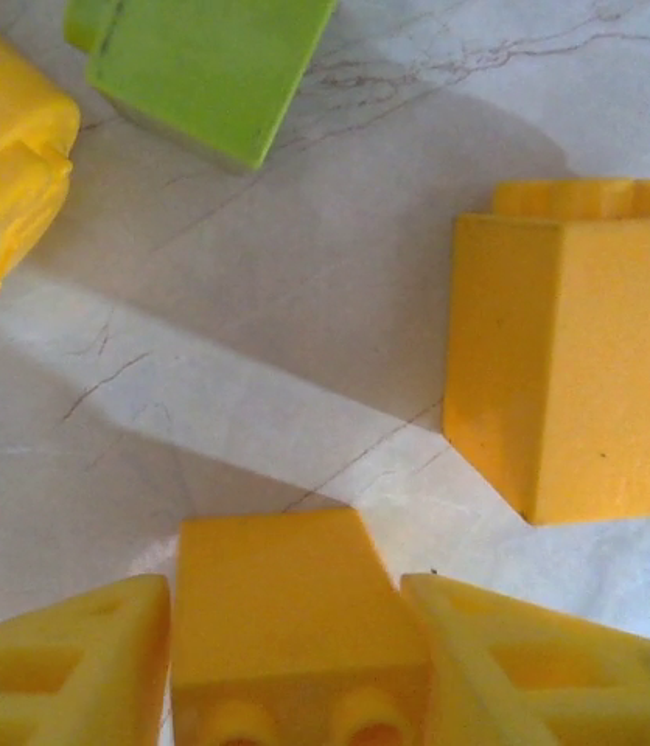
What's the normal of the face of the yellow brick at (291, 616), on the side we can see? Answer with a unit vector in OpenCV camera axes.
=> x=0.01, y=-0.97, z=-0.24
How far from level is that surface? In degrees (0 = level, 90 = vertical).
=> 88°
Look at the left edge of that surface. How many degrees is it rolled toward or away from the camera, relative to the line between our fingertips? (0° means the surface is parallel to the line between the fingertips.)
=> 0°
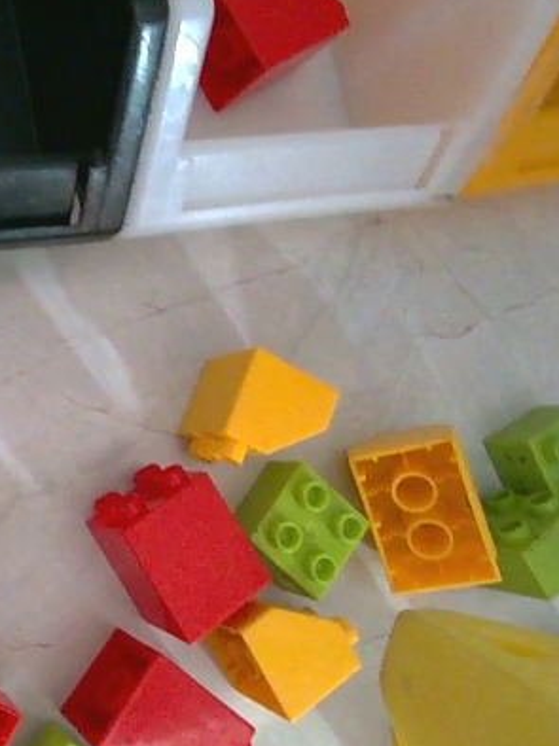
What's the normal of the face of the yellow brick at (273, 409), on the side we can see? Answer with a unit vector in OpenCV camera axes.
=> x=0.54, y=-0.10, z=-0.84
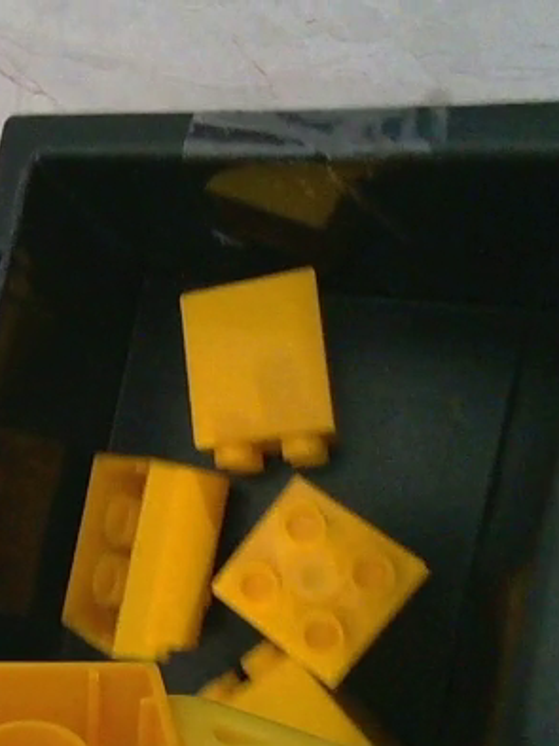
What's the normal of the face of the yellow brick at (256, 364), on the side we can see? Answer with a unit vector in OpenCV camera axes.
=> x=-0.11, y=-0.22, z=-0.97
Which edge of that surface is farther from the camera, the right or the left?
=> The left edge
